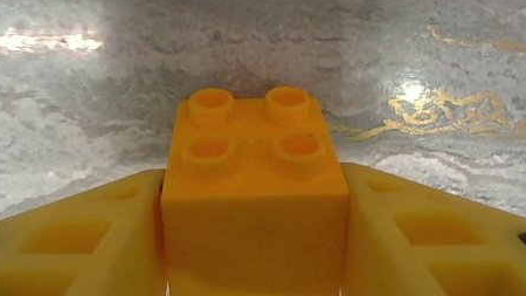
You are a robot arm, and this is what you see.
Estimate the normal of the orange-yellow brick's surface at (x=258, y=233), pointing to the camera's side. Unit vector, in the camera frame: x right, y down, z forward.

[0.09, 0.58, -0.81]

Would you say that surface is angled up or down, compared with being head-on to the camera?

Down.

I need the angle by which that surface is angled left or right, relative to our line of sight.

6° right.

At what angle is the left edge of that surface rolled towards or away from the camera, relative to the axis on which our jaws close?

3° towards the camera.

